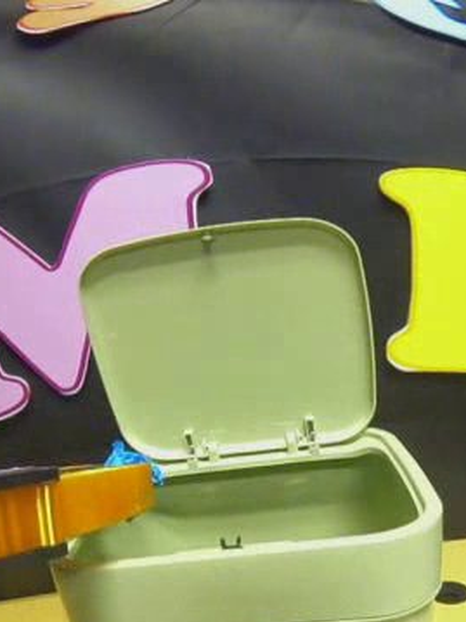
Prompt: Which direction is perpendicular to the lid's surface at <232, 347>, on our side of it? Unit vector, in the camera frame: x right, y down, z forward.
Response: (-0.09, 0.05, -0.99)

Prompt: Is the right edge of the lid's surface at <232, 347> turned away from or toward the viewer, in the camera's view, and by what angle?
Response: Toward by 5 degrees

